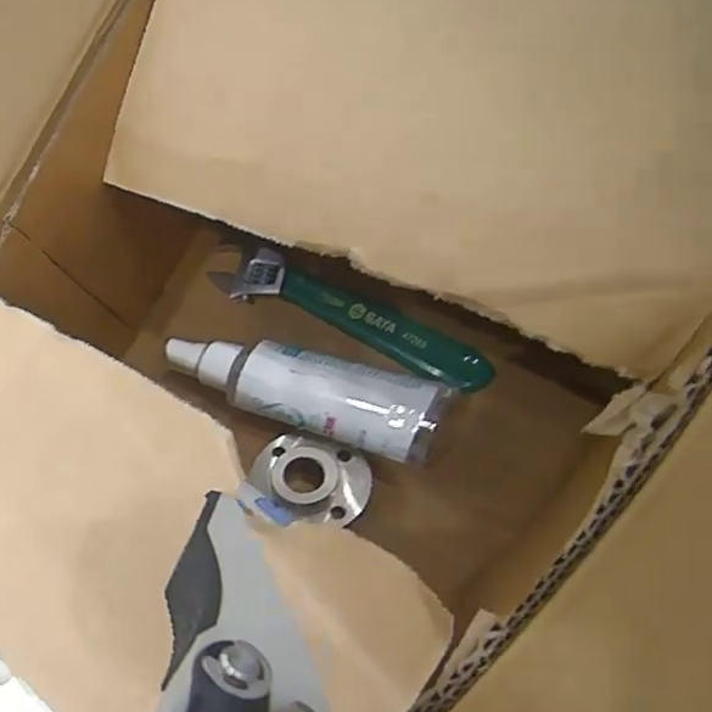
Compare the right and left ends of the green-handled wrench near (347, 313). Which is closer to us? right
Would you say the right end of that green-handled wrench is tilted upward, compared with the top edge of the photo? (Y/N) N
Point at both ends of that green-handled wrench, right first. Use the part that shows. (489, 383) and (220, 255)
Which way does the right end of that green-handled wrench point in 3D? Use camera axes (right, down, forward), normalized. (0.81, 0.51, -0.31)
